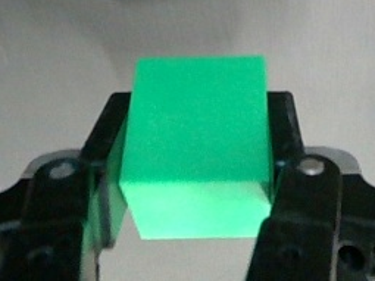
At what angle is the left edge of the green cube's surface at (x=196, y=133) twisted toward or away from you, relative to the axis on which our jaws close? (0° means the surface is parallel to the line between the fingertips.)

1° toward me

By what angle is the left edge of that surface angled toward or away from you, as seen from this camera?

4° away from me

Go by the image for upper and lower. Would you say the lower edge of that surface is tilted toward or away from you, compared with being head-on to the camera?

Toward me

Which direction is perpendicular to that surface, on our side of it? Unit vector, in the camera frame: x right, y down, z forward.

x=-0.07, y=-0.48, z=-0.88

